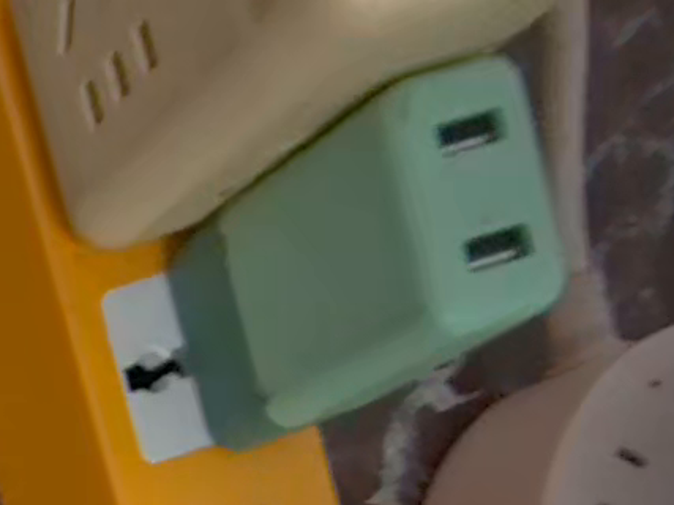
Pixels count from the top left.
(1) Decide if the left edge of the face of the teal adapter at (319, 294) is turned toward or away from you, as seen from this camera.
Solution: away
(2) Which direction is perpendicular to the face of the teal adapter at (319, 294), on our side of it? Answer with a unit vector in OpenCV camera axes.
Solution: (-0.64, 0.09, -0.76)
